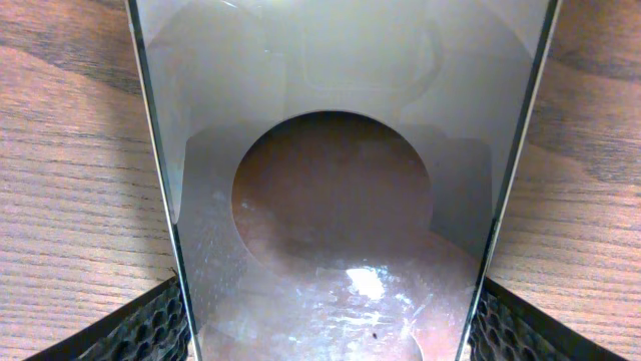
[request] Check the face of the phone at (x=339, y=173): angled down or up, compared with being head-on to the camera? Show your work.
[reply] Normal (right, down, forward): x=-0.01, y=0.39, z=-0.92
Result: Down.
